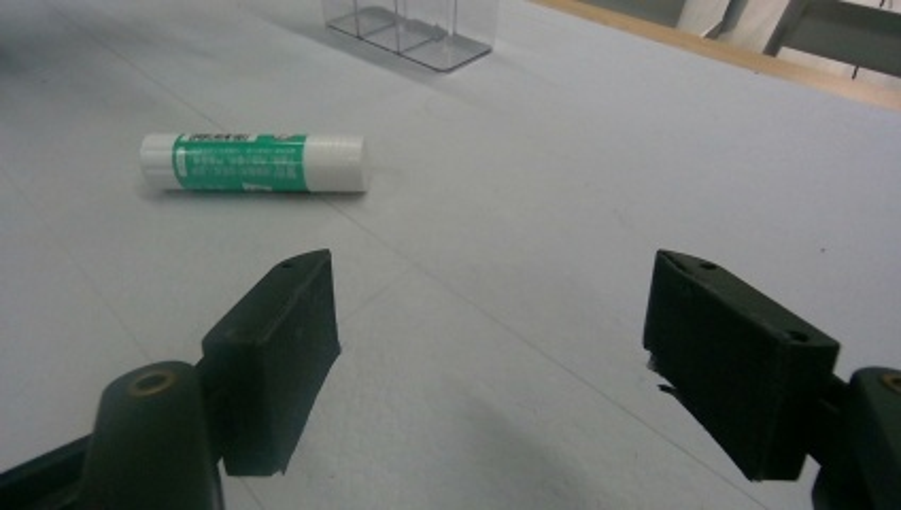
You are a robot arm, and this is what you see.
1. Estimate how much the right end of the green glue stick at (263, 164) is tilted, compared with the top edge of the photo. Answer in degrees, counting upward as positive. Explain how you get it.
Ends: right (366, 167); left (142, 161)
Result: -1
